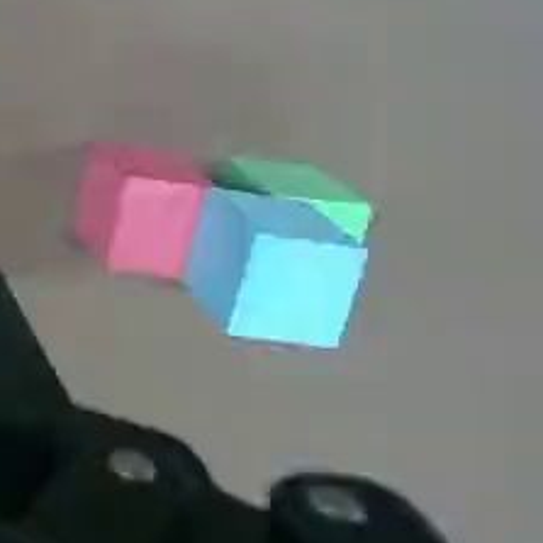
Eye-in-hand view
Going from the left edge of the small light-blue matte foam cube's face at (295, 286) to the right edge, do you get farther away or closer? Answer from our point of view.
Farther away

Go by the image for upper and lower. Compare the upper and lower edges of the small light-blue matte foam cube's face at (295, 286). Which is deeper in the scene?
The lower edge

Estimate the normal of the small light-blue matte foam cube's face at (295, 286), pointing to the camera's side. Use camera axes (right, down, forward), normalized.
x=0.45, y=0.42, z=-0.79

